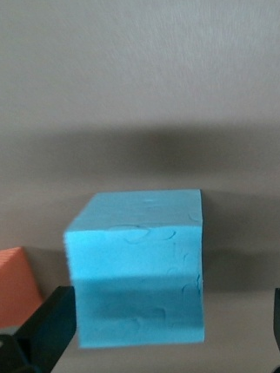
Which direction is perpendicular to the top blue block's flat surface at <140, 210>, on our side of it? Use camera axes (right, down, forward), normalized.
x=-0.07, y=-0.97, z=-0.25
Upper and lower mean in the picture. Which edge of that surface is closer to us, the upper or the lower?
the lower edge
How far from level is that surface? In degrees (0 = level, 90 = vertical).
89°
